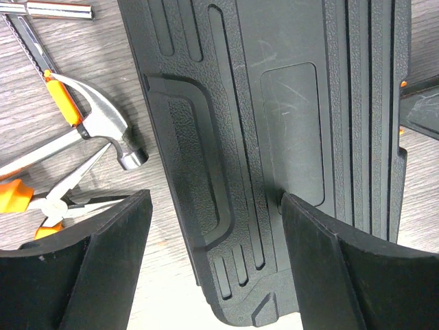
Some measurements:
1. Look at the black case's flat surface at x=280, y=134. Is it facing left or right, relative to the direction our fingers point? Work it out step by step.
Normal (right, down, forward): x=0.17, y=0.29, z=-0.94
Fingers: x=0.00, y=-0.77, z=0.64
Result: Right
